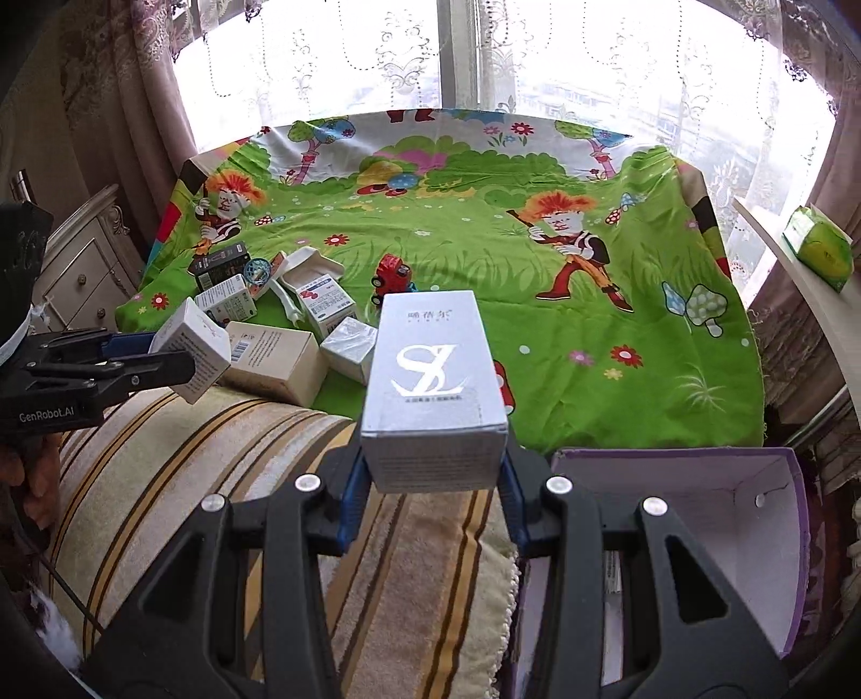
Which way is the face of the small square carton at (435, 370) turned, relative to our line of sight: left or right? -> left
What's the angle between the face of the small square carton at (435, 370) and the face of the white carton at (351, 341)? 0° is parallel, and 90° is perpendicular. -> 16°
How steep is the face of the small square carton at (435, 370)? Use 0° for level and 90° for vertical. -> 12°
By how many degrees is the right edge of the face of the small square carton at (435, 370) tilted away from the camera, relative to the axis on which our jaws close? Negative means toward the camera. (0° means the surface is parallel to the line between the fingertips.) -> -6
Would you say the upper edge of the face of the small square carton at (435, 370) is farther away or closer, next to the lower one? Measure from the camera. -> farther away
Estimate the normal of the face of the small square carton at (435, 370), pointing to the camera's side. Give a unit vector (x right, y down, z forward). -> (-0.11, -0.79, -0.61)
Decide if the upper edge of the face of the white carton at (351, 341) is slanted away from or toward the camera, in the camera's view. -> away
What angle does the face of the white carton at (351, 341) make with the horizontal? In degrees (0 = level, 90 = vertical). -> 4°
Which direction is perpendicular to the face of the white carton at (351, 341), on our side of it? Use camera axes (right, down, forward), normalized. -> (-0.03, -0.61, -0.79)
